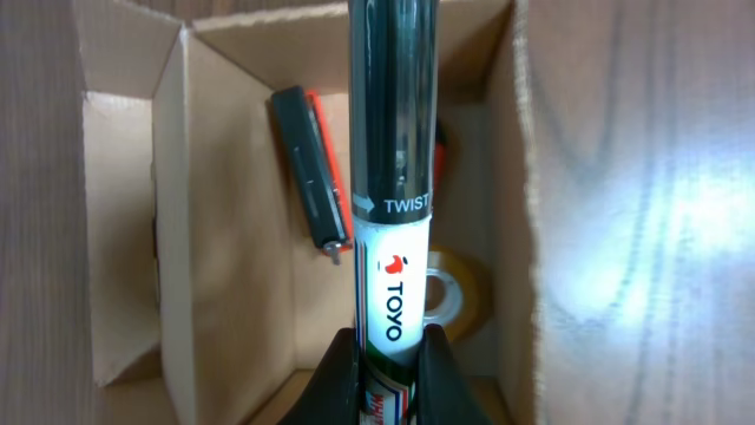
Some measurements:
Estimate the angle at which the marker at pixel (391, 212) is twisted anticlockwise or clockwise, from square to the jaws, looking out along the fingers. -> 0 degrees
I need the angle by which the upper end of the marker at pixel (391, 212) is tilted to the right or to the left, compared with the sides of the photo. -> to the right by 1 degree
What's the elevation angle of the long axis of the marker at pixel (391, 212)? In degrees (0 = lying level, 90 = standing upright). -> 17 degrees
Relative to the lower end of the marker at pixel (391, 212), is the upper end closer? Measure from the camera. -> yes
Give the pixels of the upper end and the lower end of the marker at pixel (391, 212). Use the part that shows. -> (394, 0) and (388, 423)
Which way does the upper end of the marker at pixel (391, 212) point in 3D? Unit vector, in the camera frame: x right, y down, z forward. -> [0.00, -0.96, -0.29]
